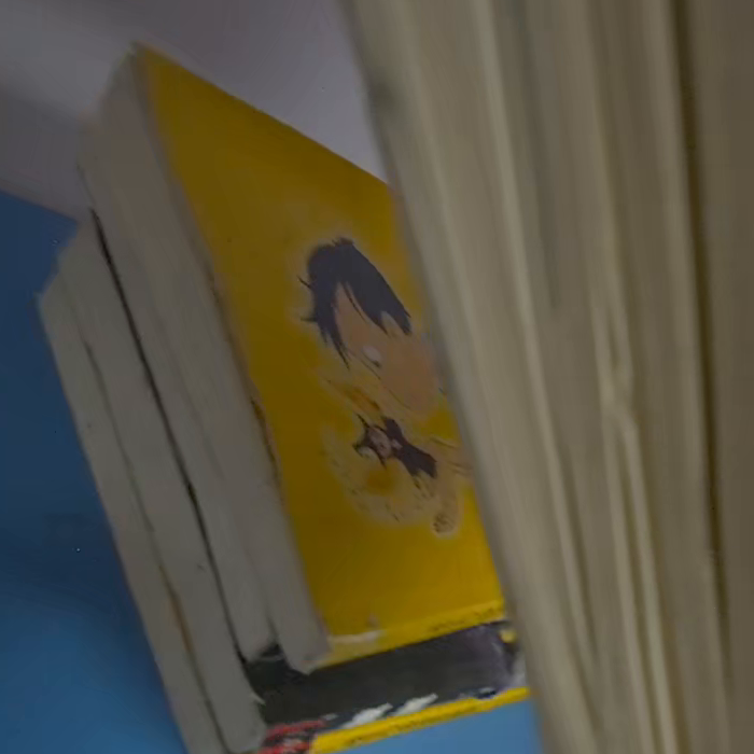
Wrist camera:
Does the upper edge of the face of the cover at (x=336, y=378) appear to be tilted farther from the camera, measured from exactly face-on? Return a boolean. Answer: true
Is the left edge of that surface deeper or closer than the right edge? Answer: closer
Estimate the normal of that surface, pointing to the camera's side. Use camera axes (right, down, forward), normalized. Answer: [0.69, -0.44, -0.57]
